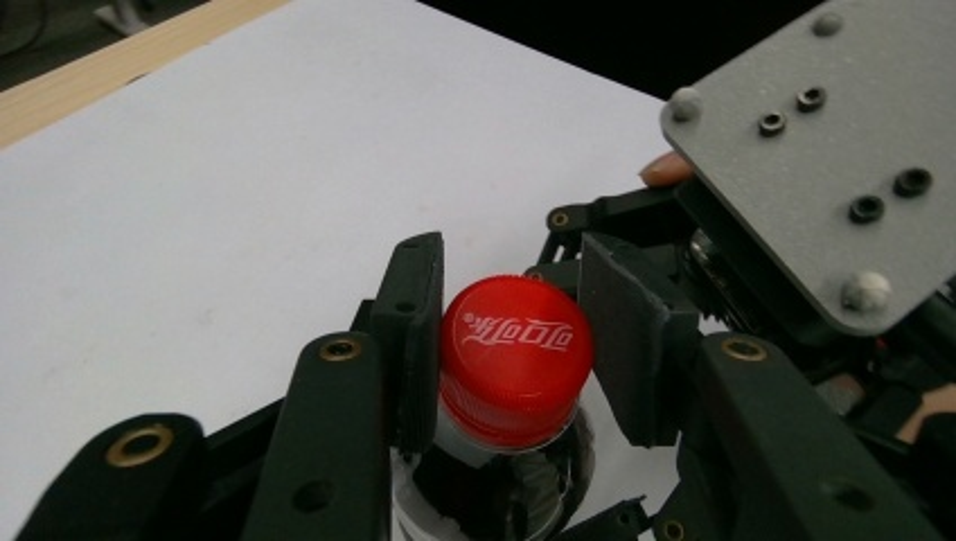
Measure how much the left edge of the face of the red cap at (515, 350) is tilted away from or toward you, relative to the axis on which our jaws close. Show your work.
Normal (right, down, forward): (0.04, -0.55, -0.83)
Line between the fingertips: (1.00, 0.01, 0.00)
Result: toward by 2°

